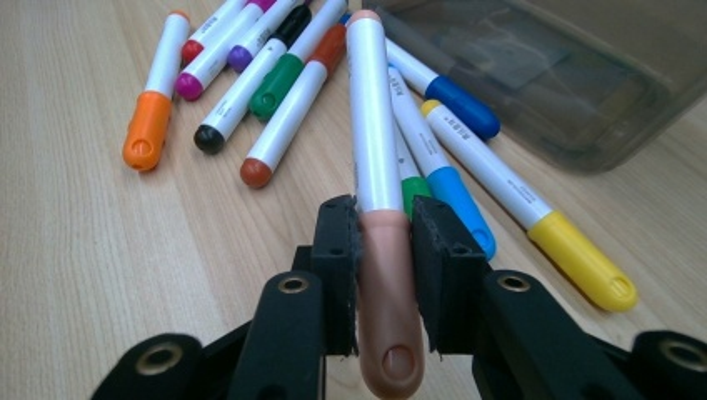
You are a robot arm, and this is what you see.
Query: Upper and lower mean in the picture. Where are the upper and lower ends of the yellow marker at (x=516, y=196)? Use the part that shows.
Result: (x=424, y=104) and (x=628, y=309)
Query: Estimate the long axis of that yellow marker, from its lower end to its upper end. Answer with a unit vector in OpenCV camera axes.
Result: (-0.53, -0.73, 0.44)
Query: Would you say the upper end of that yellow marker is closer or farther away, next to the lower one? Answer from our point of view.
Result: Farther away.
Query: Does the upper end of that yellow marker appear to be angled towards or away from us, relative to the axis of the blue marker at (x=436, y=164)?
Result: Towards.
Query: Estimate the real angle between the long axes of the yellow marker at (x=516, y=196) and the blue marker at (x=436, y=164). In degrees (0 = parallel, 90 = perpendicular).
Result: 12 deg.
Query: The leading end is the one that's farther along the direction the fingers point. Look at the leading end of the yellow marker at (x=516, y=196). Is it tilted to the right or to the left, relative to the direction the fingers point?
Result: Left.
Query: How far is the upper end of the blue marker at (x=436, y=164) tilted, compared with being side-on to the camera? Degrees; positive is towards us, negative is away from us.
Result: -32
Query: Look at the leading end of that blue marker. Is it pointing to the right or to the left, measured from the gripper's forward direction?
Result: Left.
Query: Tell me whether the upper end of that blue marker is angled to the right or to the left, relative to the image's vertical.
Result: Left.
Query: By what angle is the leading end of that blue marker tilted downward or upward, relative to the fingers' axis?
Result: Up by 39 deg.
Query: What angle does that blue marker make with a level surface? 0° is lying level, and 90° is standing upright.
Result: 0 deg.
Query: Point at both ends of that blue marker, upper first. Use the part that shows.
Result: (x=381, y=73) and (x=492, y=257)
